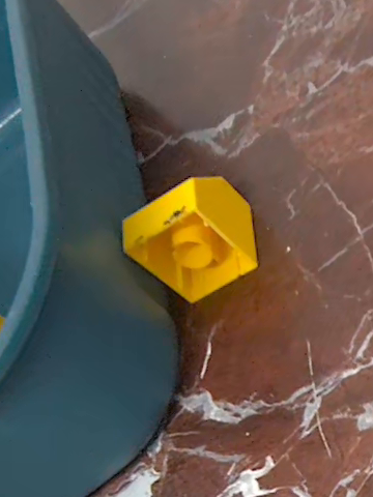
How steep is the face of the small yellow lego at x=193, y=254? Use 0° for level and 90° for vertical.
87 degrees
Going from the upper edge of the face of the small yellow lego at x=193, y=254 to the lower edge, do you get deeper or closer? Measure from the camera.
deeper
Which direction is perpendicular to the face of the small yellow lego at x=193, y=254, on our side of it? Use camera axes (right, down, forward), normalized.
(-0.02, 0.67, -0.74)
